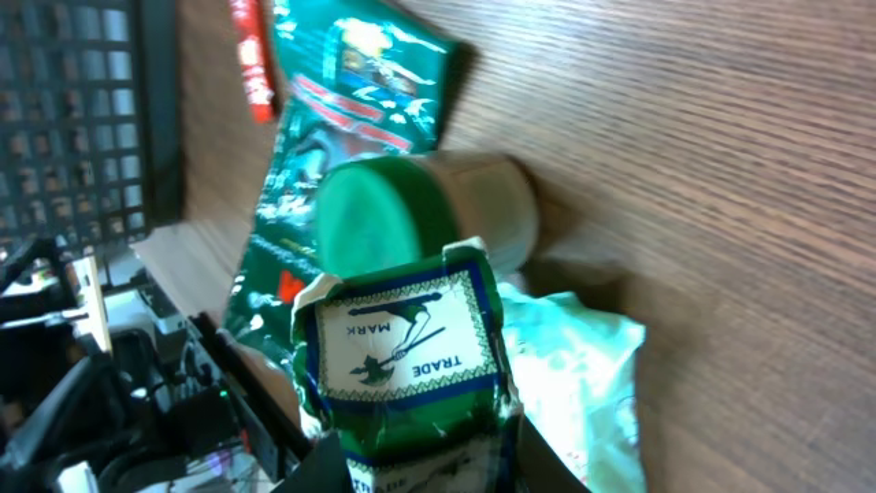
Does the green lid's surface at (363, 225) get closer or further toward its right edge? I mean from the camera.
Closer.

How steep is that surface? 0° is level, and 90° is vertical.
1°.

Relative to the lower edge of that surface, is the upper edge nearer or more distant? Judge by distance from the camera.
Nearer.

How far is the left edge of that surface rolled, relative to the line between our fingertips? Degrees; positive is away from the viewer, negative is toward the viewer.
42

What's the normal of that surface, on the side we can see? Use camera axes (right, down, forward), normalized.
[-0.67, 0.24, -0.71]

